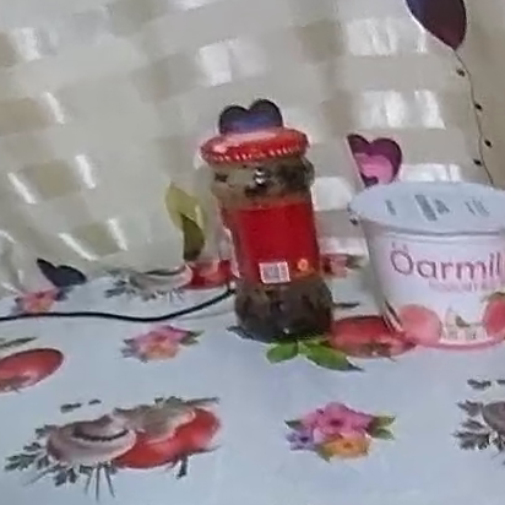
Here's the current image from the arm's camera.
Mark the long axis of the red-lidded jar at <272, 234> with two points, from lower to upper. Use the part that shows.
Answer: <288, 339> and <252, 130>
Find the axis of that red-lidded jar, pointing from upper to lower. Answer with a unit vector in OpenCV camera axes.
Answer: [0.14, 0.93, 0.33]
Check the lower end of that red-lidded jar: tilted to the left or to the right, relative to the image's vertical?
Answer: to the right
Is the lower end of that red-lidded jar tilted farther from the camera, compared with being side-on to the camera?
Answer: yes
